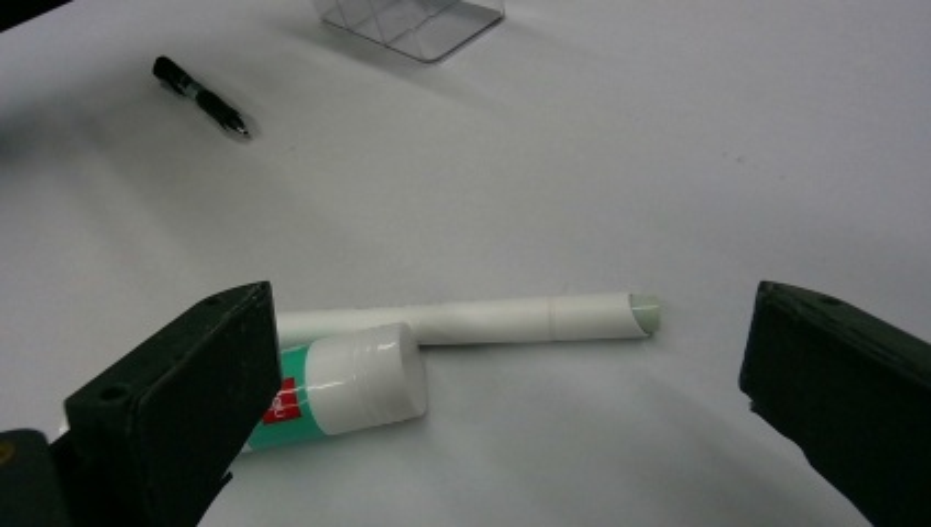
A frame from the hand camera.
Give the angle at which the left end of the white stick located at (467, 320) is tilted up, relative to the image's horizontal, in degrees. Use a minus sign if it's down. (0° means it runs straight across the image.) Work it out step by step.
Ends: left (277, 320); right (658, 320)
Result: 0

